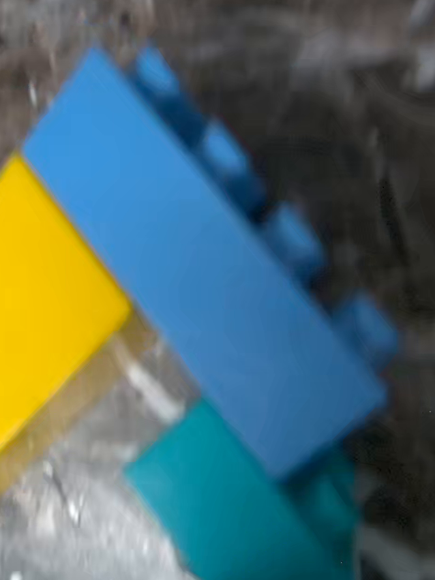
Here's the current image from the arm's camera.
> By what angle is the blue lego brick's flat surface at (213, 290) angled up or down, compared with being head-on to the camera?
Up by 2°
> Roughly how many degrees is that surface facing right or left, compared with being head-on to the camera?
Left by 11°
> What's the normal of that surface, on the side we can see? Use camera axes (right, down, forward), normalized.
(-0.19, -0.04, -0.98)
